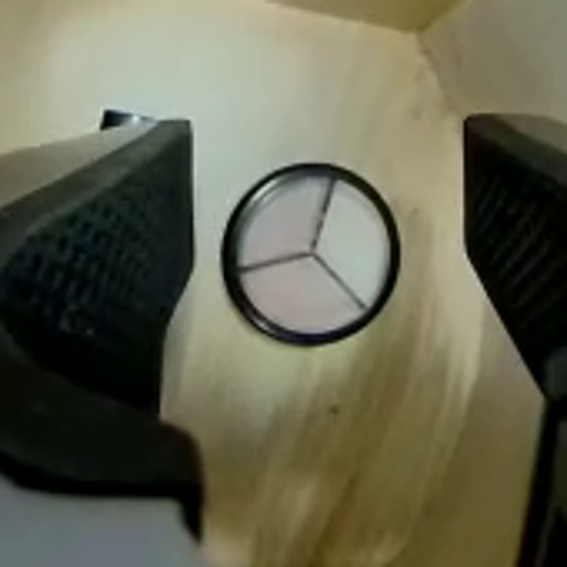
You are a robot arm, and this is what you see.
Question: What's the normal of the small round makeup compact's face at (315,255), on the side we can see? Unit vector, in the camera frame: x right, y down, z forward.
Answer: x=0.14, y=0.23, z=-0.96

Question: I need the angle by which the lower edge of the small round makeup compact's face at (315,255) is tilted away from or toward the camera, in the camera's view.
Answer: 10 degrees away from the camera

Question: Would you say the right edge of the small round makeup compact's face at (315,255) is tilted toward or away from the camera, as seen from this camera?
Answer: Away from the camera

